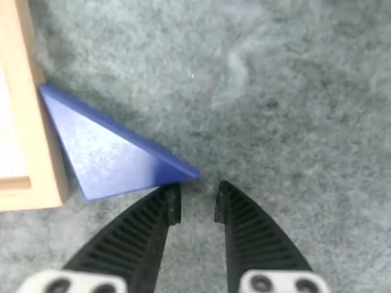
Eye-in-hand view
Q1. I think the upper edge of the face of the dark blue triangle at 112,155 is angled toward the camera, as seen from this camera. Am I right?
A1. Yes

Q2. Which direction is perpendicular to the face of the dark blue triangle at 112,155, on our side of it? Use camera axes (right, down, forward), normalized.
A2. x=0.02, y=0.28, z=-0.96

